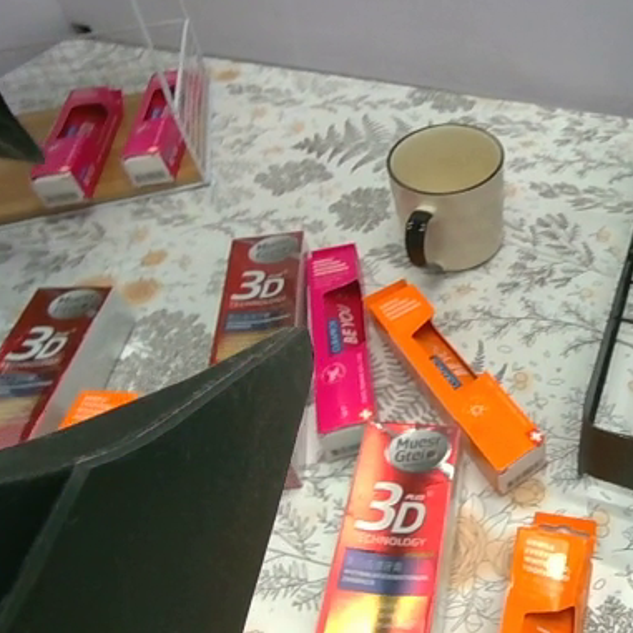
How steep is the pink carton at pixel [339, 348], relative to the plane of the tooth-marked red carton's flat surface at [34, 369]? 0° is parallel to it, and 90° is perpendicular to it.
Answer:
3 degrees
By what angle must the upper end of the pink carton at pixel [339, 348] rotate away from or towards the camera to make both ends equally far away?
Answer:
turn it 44 degrees towards the camera
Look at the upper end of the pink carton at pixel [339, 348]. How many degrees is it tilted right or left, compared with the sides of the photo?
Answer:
5 degrees left
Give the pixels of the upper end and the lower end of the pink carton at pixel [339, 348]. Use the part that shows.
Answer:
[331, 245] and [349, 455]
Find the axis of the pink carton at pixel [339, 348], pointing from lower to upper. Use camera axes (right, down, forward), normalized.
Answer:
x=-0.04, y=-0.70, z=0.71
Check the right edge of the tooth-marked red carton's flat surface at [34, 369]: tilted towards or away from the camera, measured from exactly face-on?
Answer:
towards the camera
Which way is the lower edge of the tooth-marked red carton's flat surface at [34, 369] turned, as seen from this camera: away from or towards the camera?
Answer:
towards the camera
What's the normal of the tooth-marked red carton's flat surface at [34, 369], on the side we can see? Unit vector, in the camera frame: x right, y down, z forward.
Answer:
x=-0.23, y=-0.65, z=-0.72
